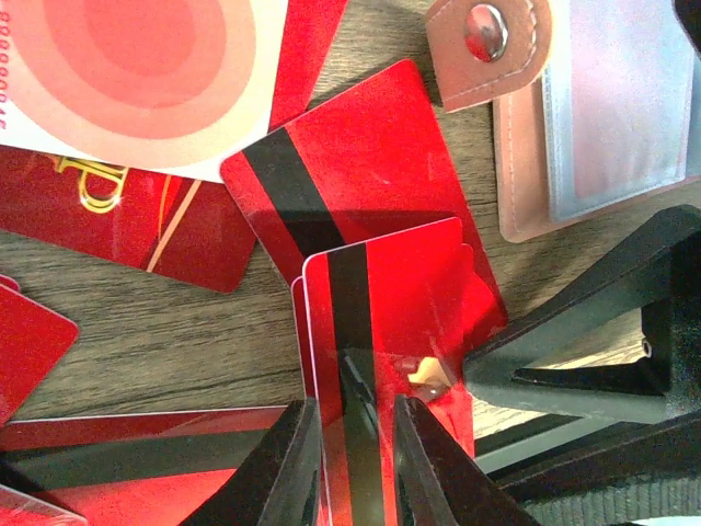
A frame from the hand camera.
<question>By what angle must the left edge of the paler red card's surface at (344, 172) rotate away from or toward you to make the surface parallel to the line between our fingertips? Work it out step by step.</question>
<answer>Normal (right, down, forward): x=0.39, y=0.23, z=-0.89
Line between the fingertips: x=1.00, y=-0.01, z=-0.02
Result: turn it 24° away from me</answer>
